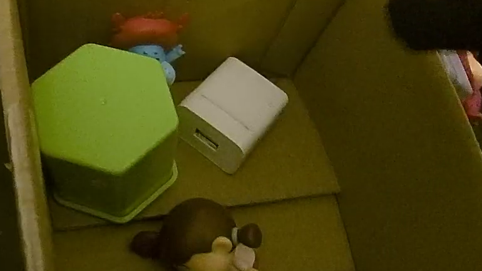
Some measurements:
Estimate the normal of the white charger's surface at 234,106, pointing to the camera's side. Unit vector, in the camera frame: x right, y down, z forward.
(0.33, -0.49, -0.81)

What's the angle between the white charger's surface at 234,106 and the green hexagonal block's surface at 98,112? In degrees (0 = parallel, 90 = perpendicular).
3 degrees.

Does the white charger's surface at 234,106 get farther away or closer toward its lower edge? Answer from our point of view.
Closer.

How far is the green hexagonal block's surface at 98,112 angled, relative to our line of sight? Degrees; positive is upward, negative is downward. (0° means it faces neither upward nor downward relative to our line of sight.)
29

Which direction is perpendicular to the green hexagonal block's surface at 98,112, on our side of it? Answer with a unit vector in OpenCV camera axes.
(0.31, -0.45, -0.84)

